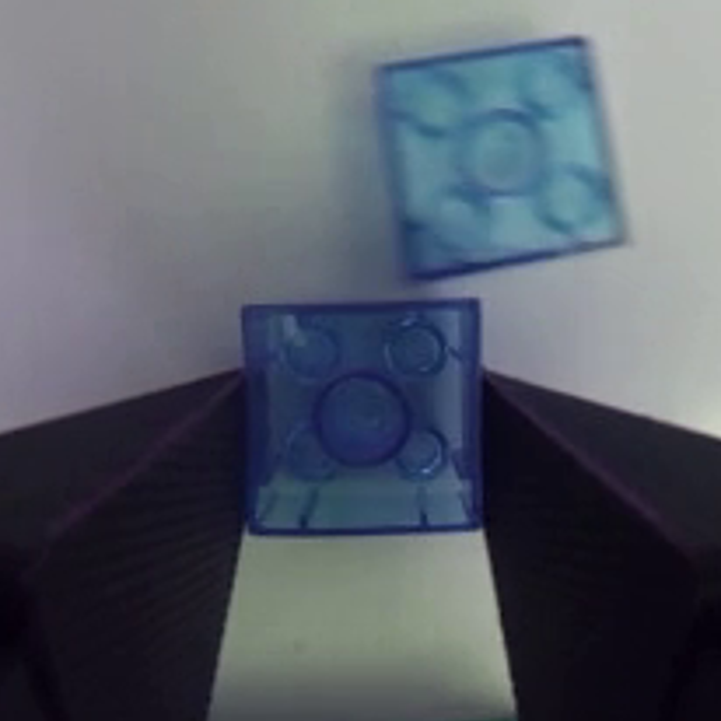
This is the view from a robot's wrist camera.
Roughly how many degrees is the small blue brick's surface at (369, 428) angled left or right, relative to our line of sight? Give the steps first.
Normal (right, down, forward): [-0.05, 0.08, -1.00]
Result: Left by 2 degrees
